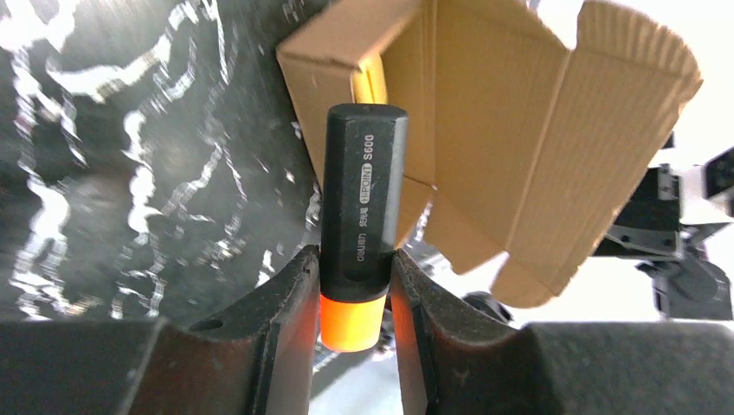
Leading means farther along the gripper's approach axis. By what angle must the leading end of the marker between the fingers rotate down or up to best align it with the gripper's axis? Turn it 66 deg down
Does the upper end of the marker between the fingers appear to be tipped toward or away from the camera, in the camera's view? Toward the camera
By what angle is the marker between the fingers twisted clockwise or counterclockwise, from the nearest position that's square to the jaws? 4 deg clockwise
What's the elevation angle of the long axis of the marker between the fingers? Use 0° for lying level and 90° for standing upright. 4 deg
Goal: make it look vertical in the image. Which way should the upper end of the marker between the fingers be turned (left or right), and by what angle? Turn it 5 deg left
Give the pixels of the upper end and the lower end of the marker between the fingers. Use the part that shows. (370, 104) and (350, 352)
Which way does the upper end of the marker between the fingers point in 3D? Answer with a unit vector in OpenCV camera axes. [0.08, -0.90, -0.43]
